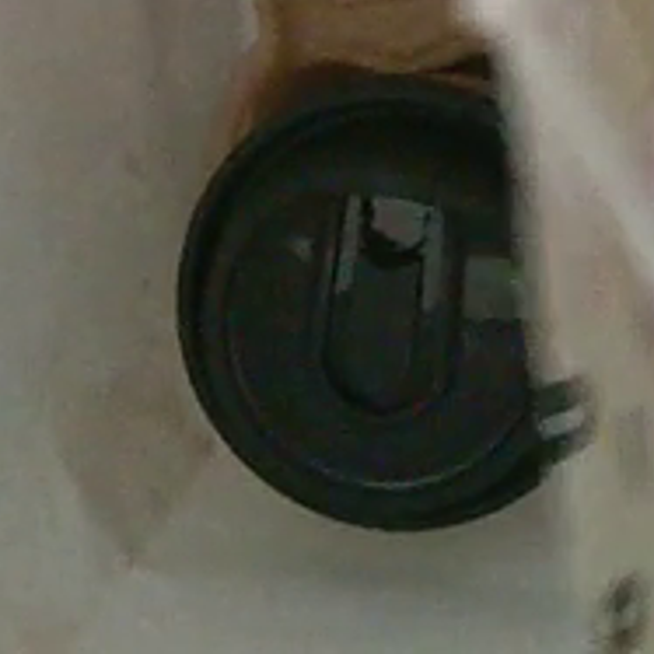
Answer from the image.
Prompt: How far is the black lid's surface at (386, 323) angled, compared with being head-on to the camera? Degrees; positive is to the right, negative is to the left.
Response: -7

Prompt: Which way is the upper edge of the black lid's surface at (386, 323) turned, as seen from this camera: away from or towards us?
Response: towards us

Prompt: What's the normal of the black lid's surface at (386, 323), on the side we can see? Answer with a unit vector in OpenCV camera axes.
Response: x=-0.15, y=0.41, z=-0.90

